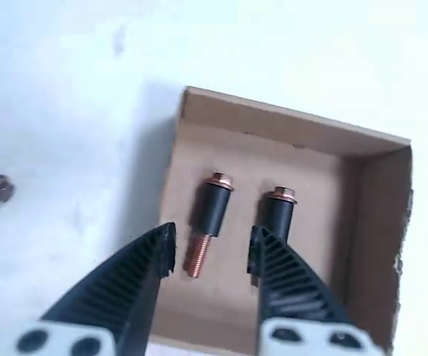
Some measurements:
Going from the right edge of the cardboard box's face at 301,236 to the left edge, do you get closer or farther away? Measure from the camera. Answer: closer
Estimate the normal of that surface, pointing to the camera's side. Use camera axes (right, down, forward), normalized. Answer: [0.17, -0.09, -0.98]
